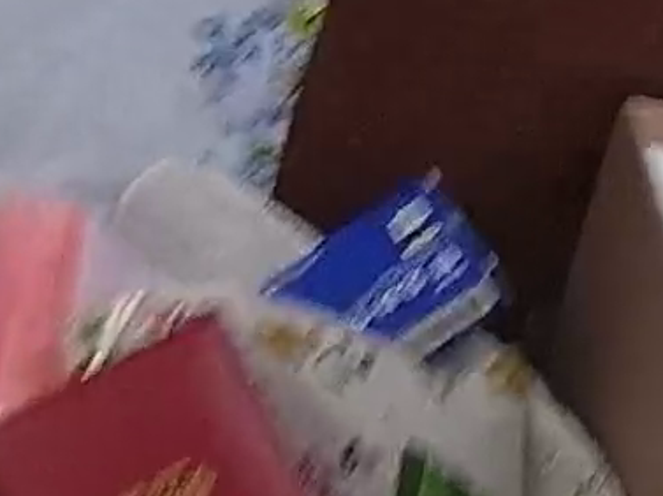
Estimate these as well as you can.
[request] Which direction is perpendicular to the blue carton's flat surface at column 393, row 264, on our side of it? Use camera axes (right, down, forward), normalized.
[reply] (-0.43, -0.62, -0.66)
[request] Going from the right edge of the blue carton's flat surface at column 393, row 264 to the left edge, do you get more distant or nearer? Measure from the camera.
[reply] more distant
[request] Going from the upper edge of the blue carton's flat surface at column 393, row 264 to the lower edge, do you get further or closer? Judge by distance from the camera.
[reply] closer
